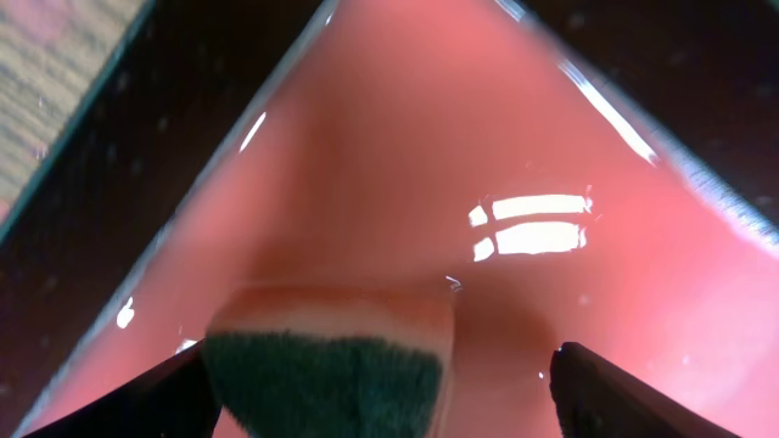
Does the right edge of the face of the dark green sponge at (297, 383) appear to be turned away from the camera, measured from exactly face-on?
No.
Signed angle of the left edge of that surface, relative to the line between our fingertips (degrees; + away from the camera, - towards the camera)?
5
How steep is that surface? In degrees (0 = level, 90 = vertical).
7 deg.
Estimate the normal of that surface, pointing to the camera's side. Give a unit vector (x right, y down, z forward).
[-0.09, 0.07, -0.99]
